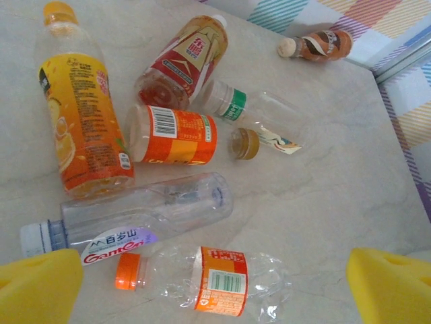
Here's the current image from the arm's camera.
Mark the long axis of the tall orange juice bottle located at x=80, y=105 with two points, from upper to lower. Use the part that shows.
x=56, y=1 and x=100, y=192
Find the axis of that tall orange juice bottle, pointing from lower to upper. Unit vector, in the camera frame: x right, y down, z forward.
[-0.33, -0.91, 0.26]
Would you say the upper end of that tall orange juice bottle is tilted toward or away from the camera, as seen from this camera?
away
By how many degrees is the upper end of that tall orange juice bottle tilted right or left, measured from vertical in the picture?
left by 13°
